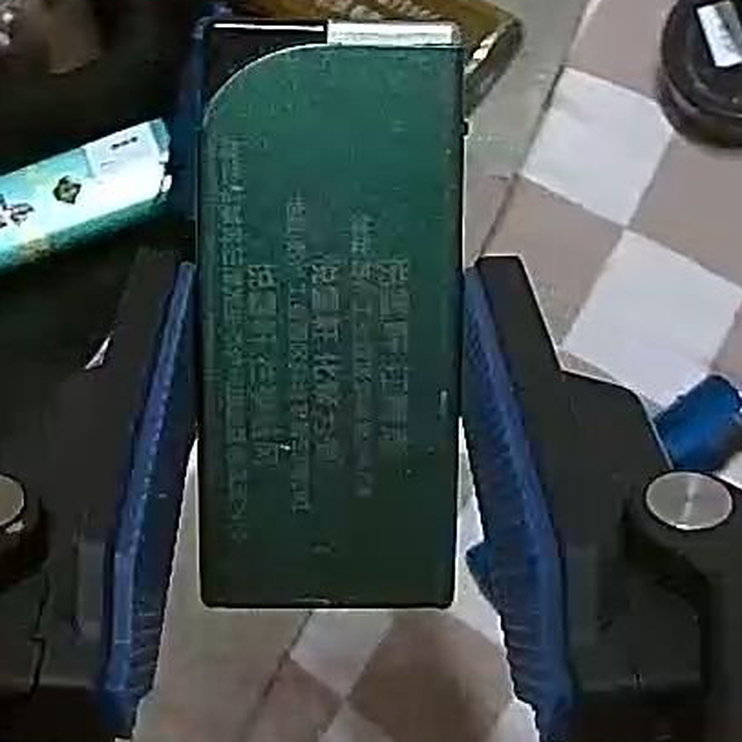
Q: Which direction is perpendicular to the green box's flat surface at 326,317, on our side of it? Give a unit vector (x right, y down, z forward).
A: [0.06, 0.24, -0.97]
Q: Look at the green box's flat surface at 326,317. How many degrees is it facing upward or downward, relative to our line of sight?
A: down by 11°
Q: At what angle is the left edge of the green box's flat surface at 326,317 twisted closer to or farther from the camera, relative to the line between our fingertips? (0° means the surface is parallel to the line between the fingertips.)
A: closer by 1°
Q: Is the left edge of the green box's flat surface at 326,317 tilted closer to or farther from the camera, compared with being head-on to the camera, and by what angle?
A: closer by 1°
